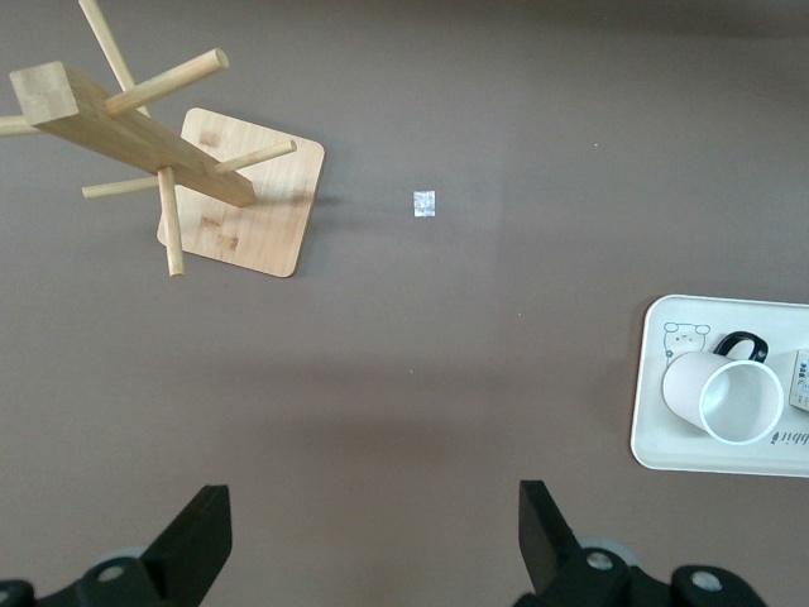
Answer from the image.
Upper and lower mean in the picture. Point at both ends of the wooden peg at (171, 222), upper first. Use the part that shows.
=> (164, 167) and (177, 275)
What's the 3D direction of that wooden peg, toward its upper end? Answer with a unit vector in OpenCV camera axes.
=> (-0.22, -0.95, 0.24)
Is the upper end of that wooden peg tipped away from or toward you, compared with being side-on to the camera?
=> Away
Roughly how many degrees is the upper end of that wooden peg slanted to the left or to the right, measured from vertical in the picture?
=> Left by 7 degrees
